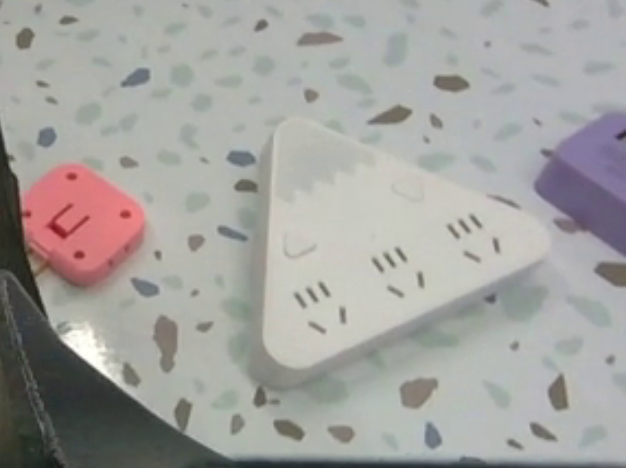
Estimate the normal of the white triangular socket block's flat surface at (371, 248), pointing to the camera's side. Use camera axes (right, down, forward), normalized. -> x=0.26, y=-0.43, z=-0.86
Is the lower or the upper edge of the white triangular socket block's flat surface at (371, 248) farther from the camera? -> Upper.
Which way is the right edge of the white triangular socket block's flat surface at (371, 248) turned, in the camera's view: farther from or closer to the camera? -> Farther.
